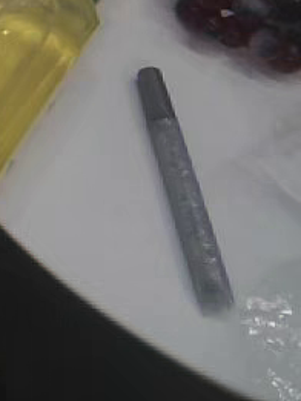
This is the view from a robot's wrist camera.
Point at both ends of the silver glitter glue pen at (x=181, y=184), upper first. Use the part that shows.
(x=144, y=68) and (x=220, y=312)
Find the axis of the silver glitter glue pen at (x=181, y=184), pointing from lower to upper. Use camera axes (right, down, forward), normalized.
x=-0.20, y=-0.91, z=0.36
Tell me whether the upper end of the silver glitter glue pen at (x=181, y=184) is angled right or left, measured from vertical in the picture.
Left
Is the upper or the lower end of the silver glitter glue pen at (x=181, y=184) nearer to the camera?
The lower end
